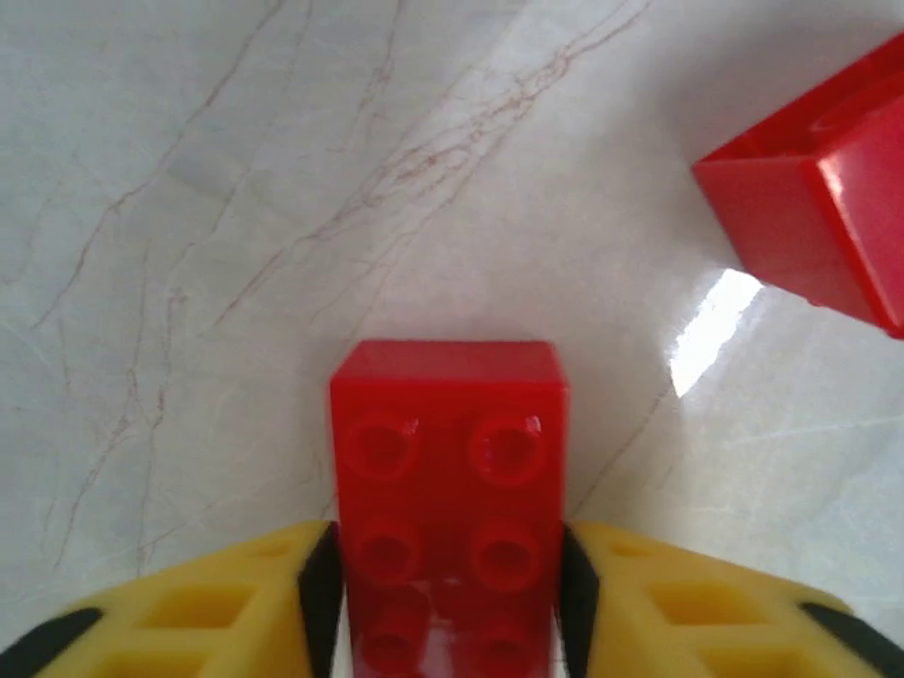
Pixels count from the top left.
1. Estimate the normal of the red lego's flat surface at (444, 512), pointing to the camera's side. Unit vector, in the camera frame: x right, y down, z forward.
(-0.02, 0.27, -0.96)
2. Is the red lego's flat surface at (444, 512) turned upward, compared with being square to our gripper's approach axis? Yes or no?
yes
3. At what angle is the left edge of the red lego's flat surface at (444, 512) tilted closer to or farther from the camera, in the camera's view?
2° farther
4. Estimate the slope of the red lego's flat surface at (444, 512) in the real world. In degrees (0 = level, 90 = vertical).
3°
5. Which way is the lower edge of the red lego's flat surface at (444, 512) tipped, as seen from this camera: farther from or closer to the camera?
farther
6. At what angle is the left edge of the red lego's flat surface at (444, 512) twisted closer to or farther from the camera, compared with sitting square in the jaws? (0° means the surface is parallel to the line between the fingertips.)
2° farther
